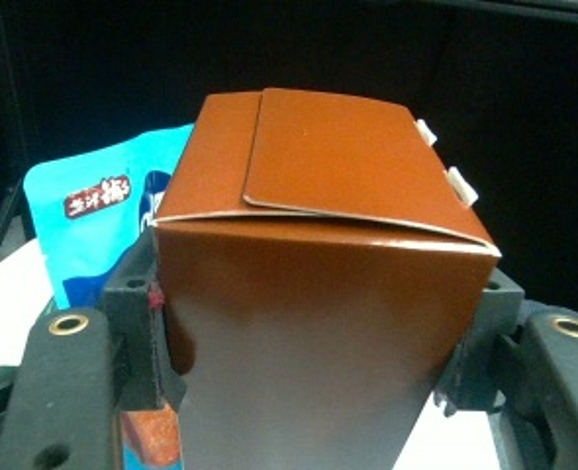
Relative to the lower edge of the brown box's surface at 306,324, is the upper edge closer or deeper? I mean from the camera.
Closer

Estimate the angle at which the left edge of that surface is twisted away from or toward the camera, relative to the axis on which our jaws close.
3° away from the camera

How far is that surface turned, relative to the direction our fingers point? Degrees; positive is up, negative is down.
-14

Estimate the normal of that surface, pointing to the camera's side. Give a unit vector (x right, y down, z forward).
x=0.03, y=0.52, z=-0.85

